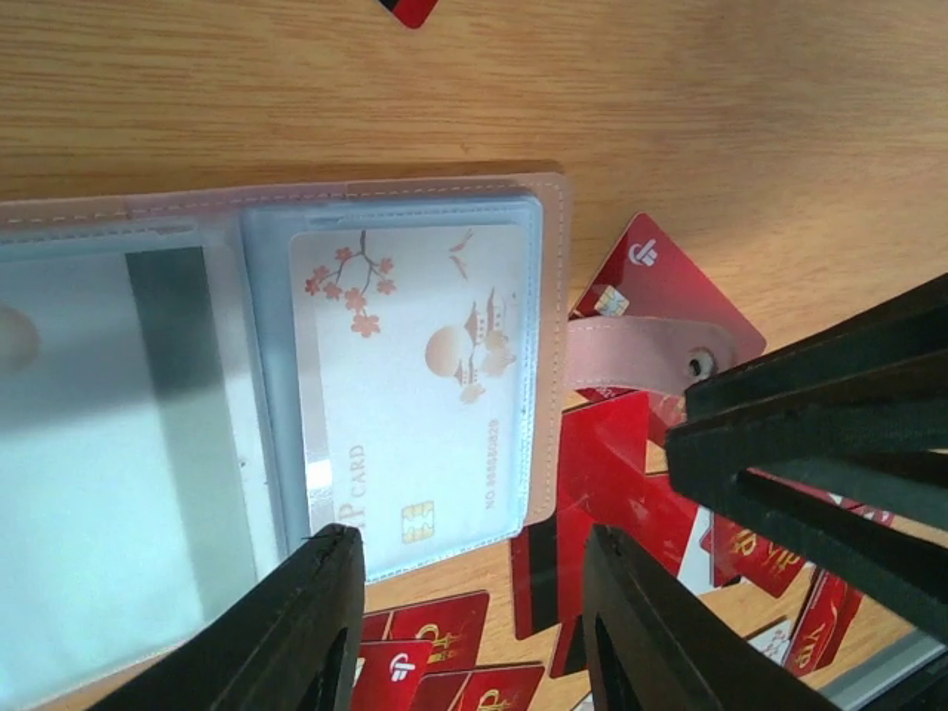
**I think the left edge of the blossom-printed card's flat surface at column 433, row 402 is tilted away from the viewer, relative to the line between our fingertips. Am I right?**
no

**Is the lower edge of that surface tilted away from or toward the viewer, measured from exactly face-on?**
away

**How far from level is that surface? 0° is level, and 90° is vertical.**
5 deg

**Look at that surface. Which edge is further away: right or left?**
right

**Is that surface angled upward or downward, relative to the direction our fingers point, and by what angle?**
up by 4 deg

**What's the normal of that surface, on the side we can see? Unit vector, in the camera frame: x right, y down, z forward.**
x=0.52, y=0.32, z=-0.79

